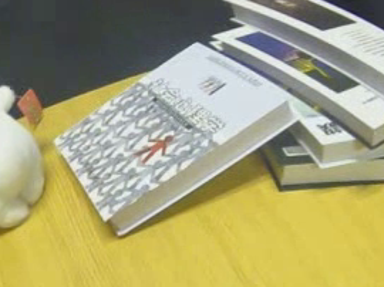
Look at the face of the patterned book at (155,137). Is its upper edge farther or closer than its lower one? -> farther
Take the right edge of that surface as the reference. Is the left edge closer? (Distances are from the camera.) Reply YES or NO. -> NO
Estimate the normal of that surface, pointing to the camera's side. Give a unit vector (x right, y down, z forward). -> [-0.36, -0.66, -0.66]
